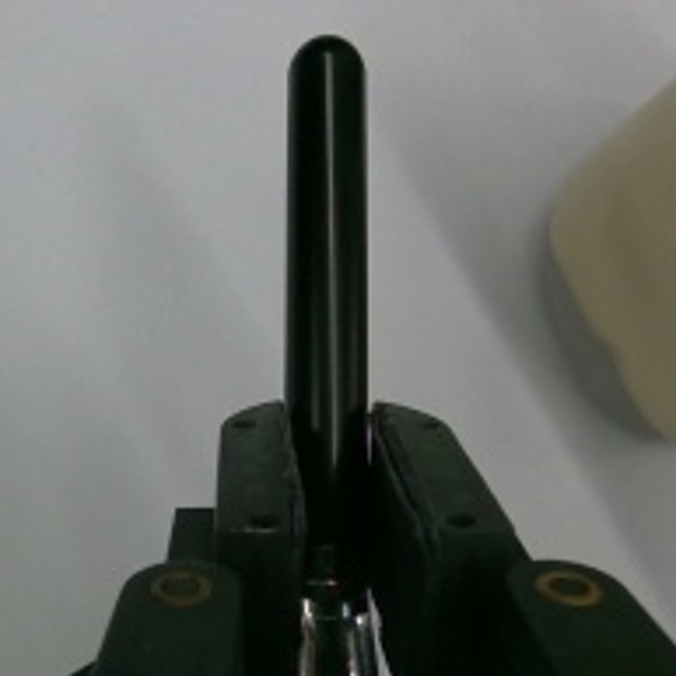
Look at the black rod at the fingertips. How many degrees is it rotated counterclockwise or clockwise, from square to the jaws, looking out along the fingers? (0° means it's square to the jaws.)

counterclockwise by 1 degree

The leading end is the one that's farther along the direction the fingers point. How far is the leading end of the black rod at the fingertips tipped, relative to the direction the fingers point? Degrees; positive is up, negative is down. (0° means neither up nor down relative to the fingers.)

72

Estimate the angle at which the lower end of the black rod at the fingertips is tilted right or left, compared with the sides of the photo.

0 degrees

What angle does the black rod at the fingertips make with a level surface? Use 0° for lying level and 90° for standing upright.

7 degrees

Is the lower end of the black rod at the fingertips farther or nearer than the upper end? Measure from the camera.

nearer

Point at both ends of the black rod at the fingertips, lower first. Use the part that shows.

(329, 586) and (326, 36)

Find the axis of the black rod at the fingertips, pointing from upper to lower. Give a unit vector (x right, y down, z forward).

[0.01, 0.99, -0.11]

